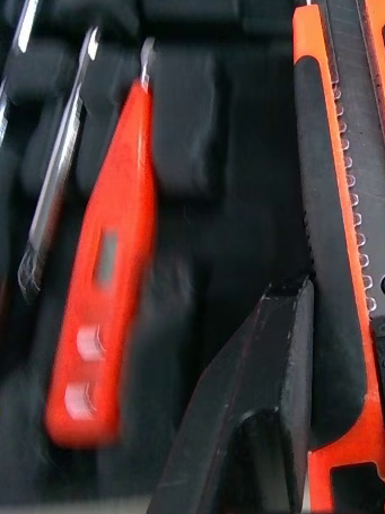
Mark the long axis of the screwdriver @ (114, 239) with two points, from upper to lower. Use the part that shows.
(153, 39) and (77, 446)

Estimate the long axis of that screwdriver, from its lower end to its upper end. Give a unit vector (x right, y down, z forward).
[0.10, -0.92, 0.38]

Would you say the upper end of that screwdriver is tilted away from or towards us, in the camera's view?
away from us

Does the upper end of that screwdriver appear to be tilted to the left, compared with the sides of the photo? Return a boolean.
false

